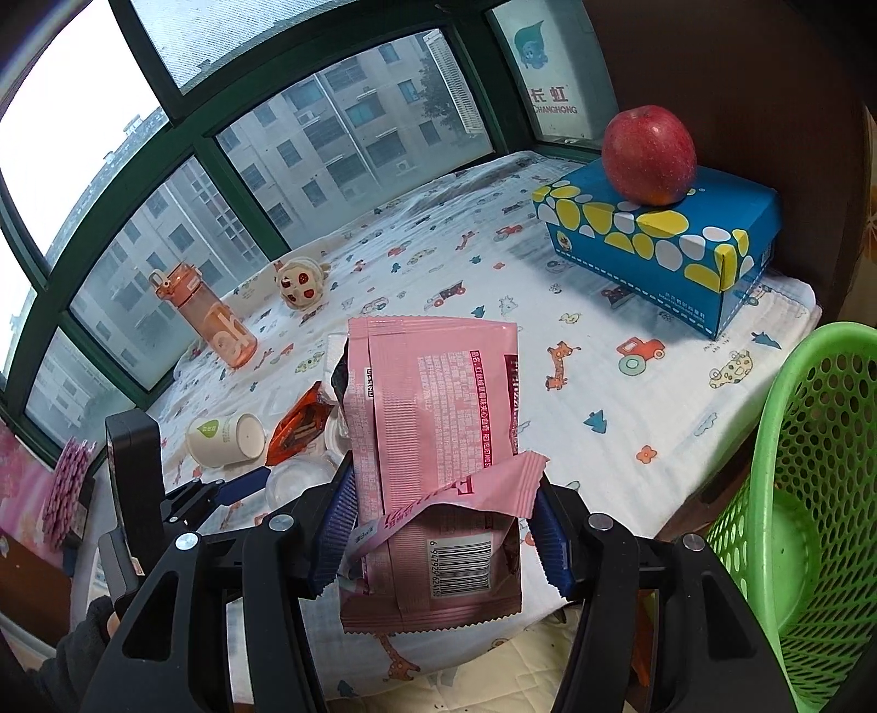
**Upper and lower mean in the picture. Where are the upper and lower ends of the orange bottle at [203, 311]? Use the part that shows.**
[161, 261] and [248, 360]

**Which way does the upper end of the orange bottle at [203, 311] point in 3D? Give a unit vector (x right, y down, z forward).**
x=-0.40, y=-0.66, z=-0.63

